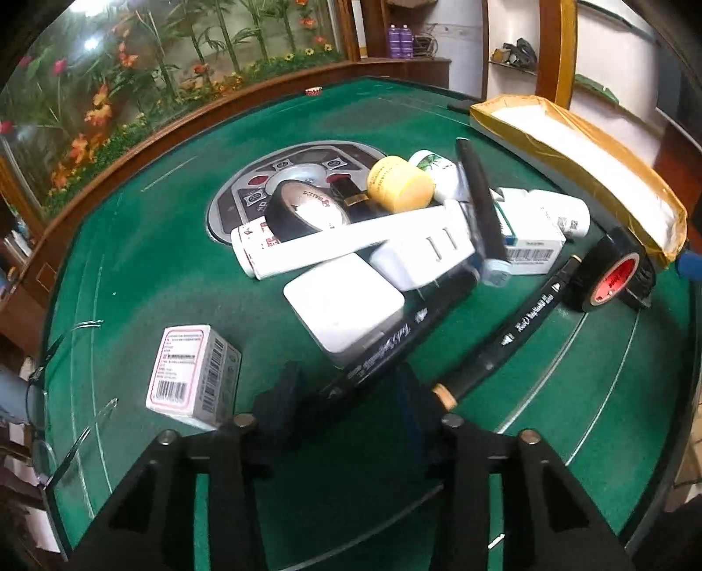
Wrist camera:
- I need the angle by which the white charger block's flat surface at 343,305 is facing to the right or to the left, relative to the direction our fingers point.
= 7 degrees to the left
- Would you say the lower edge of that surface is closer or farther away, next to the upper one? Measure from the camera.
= closer
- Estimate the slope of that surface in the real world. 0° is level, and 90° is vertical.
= 7 degrees
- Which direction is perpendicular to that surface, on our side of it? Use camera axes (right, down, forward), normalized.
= (-0.07, -0.49, -0.87)
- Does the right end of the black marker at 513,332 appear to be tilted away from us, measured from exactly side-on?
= yes
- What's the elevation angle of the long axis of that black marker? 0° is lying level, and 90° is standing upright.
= 3 degrees
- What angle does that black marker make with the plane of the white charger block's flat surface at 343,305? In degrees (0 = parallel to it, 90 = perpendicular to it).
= 2 degrees
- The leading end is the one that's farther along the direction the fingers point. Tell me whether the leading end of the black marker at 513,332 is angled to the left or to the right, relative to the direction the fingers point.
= to the right
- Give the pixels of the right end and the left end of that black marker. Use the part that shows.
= 578,258 and 438,398
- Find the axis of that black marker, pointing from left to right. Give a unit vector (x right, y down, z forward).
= (0.84, -0.51, 0.19)
